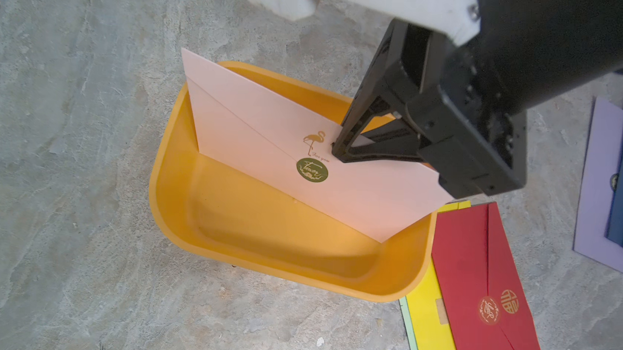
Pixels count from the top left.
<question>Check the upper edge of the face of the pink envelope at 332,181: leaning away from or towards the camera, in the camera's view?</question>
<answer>towards</answer>
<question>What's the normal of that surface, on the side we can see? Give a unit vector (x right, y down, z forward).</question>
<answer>(-0.31, 0.75, -0.59)</answer>
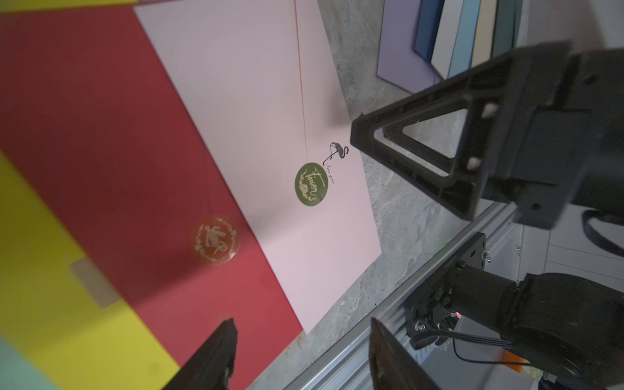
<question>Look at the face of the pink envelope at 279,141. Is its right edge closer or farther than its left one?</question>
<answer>farther</answer>
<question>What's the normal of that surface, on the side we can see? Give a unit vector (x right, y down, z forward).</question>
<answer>(0.56, 0.15, -0.81)</answer>
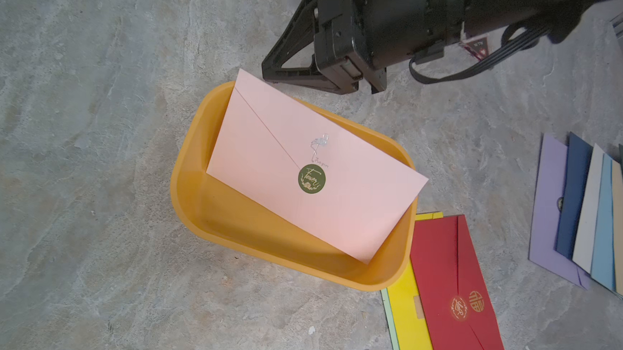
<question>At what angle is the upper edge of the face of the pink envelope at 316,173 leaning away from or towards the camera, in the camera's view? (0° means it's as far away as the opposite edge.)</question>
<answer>towards by 11°</answer>
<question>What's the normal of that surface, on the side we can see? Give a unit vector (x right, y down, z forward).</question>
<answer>(-0.05, 0.20, -0.98)</answer>
